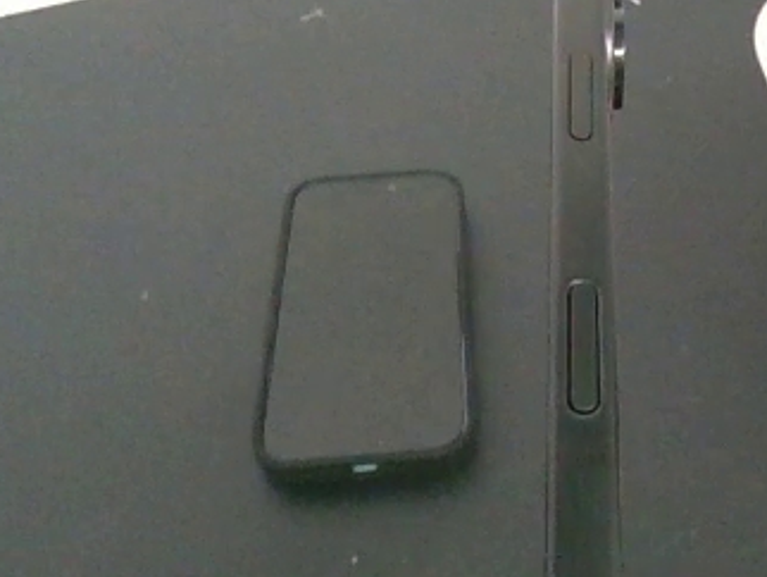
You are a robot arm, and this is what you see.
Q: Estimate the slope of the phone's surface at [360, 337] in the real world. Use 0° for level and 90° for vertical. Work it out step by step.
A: Normal (right, down, forward): [-0.12, -0.70, -0.71]
Up: [-0.13, -0.70, -0.70]
Result: 0°
